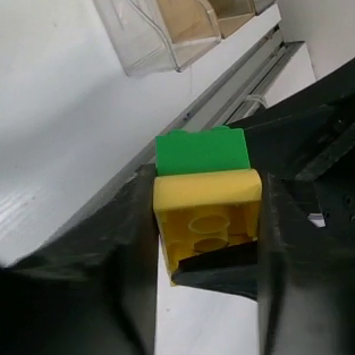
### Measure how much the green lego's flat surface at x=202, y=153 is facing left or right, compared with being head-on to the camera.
0 deg

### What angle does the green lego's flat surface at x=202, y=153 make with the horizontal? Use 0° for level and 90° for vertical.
61 deg

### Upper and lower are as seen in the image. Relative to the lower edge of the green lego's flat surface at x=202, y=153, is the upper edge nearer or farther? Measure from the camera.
farther

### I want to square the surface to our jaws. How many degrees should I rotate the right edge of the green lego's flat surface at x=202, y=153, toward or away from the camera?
turn it toward the camera by 2 deg

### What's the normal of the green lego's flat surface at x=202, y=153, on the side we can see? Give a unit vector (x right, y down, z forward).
[-0.05, -0.54, -0.84]

